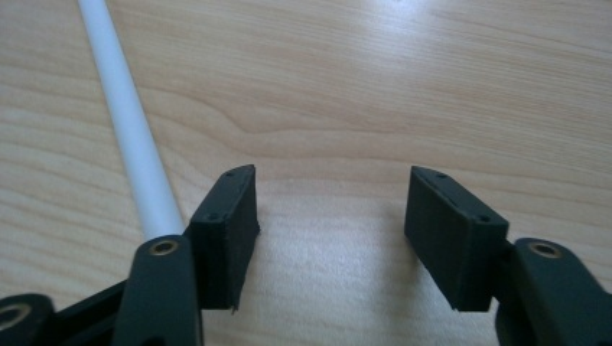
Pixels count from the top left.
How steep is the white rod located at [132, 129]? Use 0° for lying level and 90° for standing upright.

0°

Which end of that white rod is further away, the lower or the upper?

the upper end

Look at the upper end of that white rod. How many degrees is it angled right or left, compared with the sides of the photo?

left by 17°

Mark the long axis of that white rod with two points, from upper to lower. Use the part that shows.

[93, 0] and [165, 238]

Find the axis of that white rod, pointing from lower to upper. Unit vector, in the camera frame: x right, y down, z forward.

x=-0.46, y=-0.78, z=0.43

